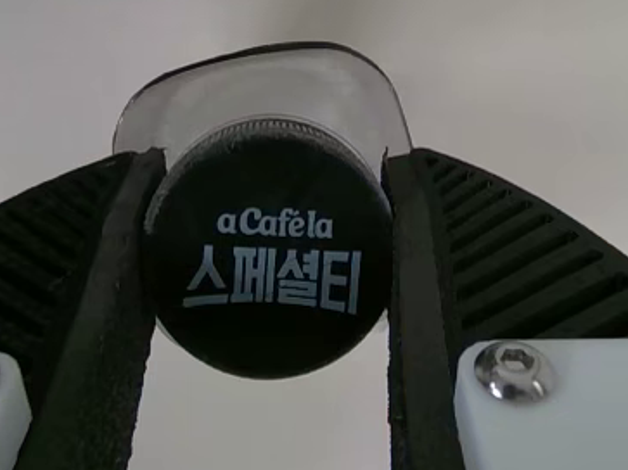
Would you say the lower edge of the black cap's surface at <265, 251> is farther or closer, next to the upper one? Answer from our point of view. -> farther
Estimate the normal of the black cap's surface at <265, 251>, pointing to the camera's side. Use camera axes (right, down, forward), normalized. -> x=-0.01, y=0.28, z=-0.96
